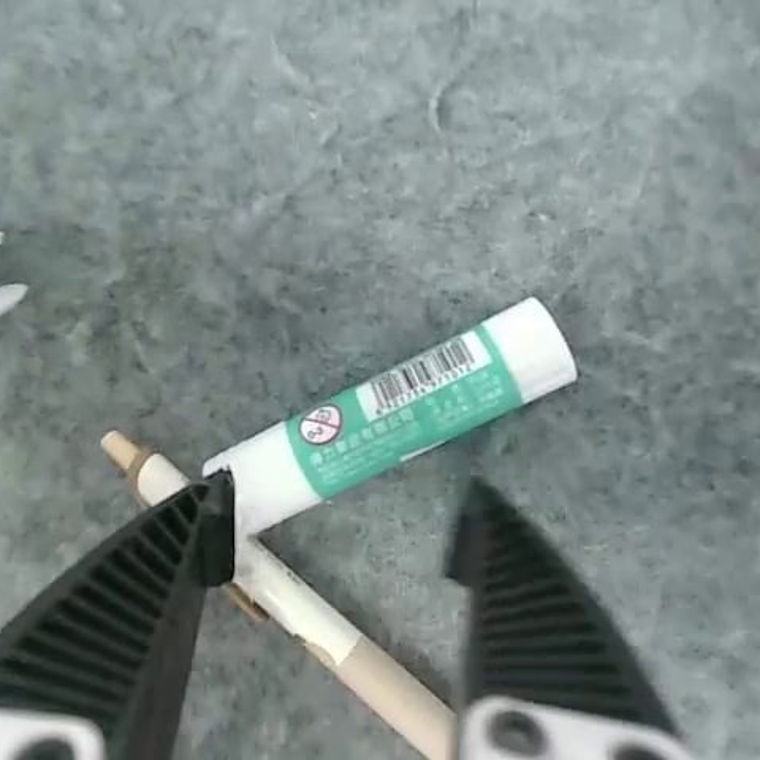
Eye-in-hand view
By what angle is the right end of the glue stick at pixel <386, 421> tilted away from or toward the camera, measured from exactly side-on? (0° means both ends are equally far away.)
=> Toward by 6°.
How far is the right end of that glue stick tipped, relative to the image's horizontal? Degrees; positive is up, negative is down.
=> 26
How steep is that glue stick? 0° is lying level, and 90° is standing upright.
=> 1°.
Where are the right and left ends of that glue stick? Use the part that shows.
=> <562, 335> and <219, 504>
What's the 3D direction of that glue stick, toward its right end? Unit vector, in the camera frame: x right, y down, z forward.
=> x=0.89, y=-0.45, z=-0.07
